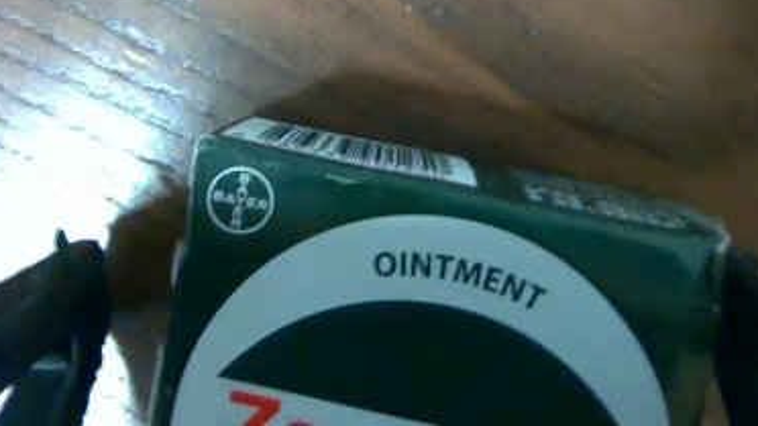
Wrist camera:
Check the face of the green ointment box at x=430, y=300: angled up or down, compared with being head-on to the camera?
down
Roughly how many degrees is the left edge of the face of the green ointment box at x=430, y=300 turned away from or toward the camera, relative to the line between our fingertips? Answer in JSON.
{"direction": "away", "degrees": 1}
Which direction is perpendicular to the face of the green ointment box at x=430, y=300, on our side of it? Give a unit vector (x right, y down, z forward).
x=-0.06, y=0.21, z=-0.98
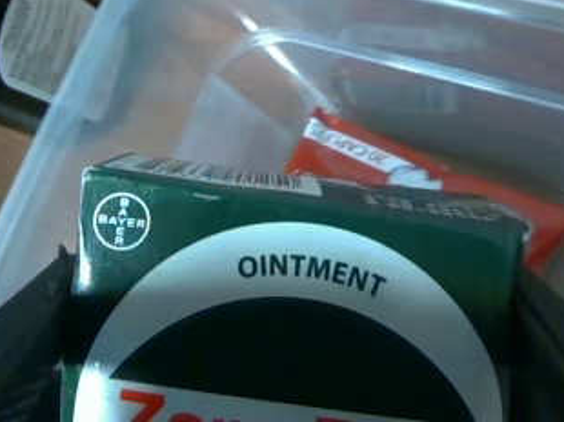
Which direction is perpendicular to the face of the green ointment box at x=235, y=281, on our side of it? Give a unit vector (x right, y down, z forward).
x=-0.07, y=0.07, z=-1.00
